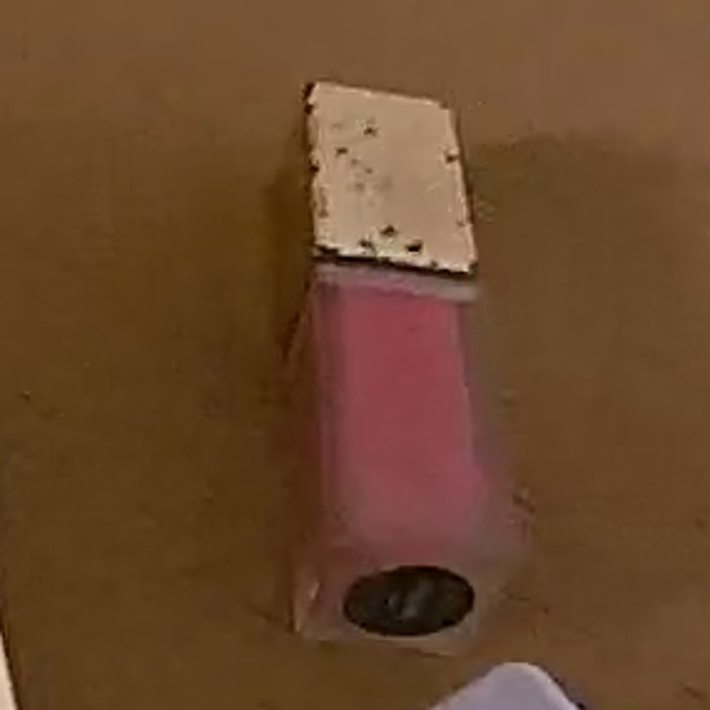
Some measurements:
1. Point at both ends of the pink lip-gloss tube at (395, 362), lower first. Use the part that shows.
(411, 647) and (378, 80)
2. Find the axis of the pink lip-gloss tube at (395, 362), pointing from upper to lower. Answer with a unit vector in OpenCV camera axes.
[0.03, 0.76, -0.65]
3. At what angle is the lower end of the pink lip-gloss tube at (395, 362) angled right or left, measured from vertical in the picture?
3 degrees right
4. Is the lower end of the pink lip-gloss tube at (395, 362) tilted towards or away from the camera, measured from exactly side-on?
Towards
